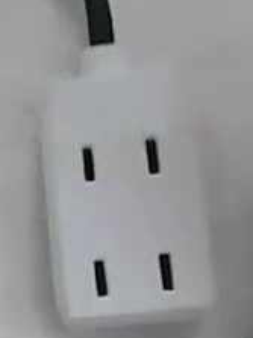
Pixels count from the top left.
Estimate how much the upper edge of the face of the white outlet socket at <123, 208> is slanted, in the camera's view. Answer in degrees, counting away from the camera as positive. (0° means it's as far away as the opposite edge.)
8
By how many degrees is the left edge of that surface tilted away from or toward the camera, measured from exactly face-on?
1 deg toward the camera.
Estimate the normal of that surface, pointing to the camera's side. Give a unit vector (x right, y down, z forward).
x=0.03, y=-0.19, z=-0.98
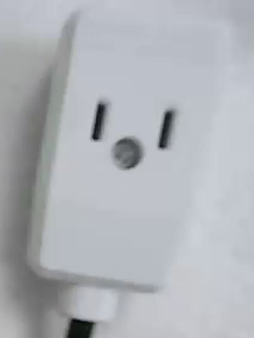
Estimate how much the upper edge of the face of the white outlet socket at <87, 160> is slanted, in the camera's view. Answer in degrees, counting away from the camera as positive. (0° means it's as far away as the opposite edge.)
3
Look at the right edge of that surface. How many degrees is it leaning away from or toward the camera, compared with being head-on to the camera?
6 deg away from the camera.
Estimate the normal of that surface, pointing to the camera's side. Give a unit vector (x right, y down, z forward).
x=0.17, y=-0.04, z=-0.98
